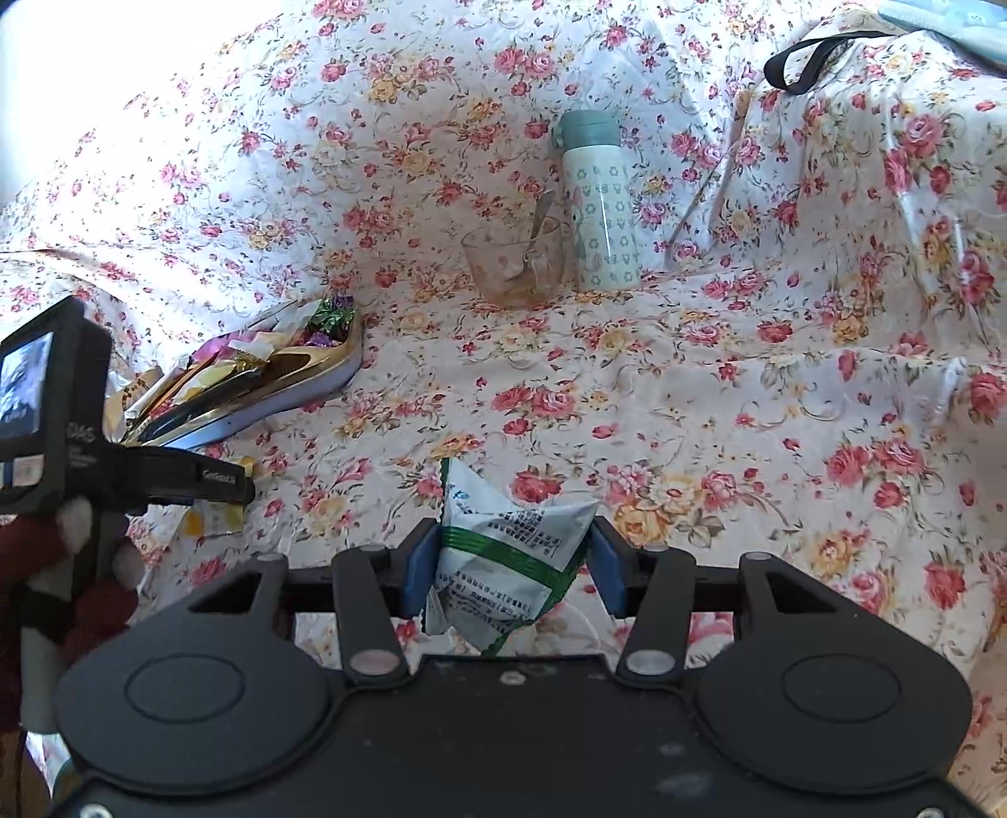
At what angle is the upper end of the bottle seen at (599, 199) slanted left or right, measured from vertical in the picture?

8° left.

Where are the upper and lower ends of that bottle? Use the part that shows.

(585, 109) and (611, 290)

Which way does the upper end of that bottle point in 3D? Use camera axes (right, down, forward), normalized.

(-0.15, -0.94, -0.32)

